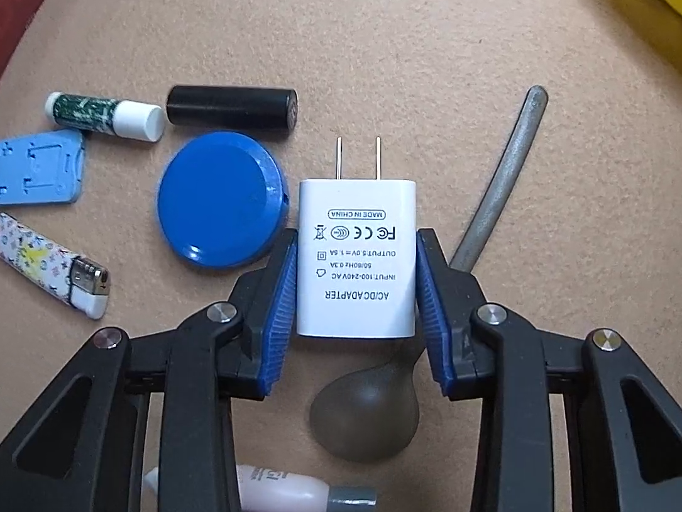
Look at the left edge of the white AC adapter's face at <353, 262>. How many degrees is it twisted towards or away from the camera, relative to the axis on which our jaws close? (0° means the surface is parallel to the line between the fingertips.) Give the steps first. Normal (right, down, forward): x=-0.10, y=0.00, z=-0.99
Line between the fingertips: x=1.00, y=0.01, z=-0.03
Result: 4 degrees away from the camera.
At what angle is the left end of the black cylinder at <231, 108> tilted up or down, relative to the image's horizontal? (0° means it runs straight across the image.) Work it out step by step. Ends: left <165, 104>; right <297, 113>
Result: 4 degrees up.
